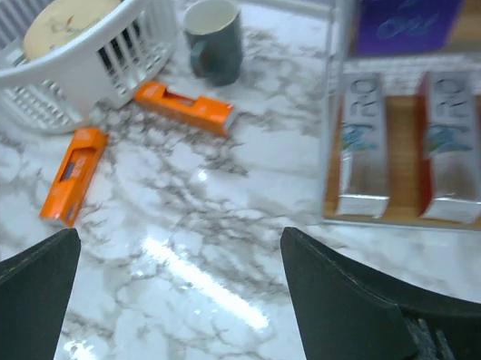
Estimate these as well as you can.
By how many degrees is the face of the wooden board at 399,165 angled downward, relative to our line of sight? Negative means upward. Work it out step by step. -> Normal (right, down, forward): x=-0.10, y=-0.51, z=-0.85
Result: -34
